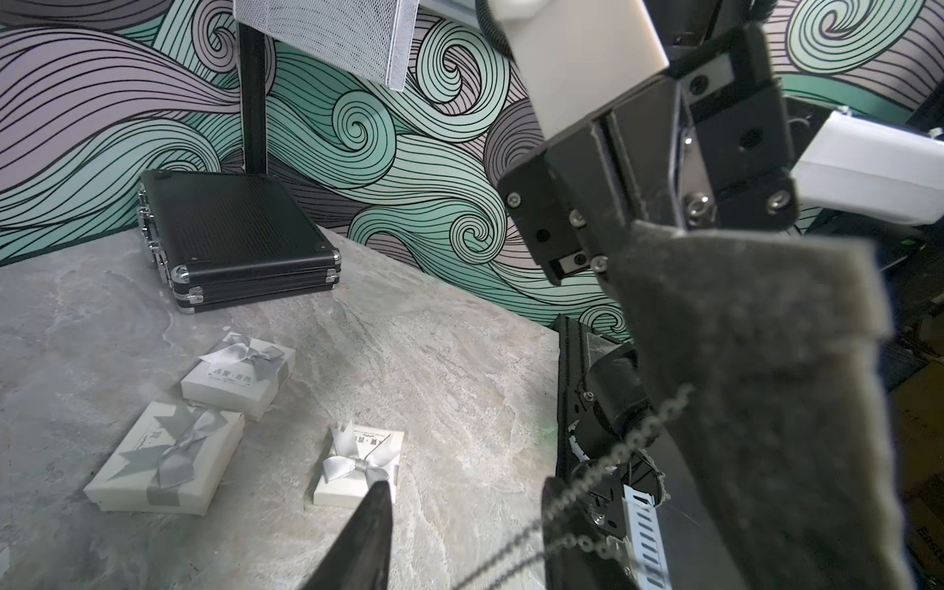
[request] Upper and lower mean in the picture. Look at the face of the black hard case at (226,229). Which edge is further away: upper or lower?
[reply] the upper edge
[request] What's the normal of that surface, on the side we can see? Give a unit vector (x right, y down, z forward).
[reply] [0.31, -0.80, -0.52]
